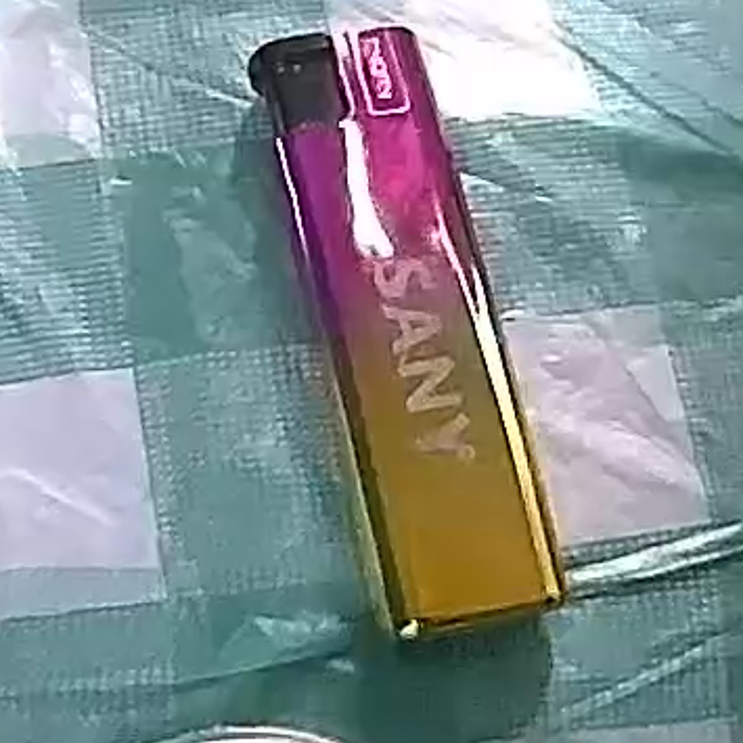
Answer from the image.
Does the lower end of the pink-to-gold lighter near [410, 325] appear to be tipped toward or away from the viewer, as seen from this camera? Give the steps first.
Ends: lower [480, 629]; upper [331, 25]
Axis, upper to lower (right, down, forward): [0.22, 0.94, -0.27]
Result: Toward
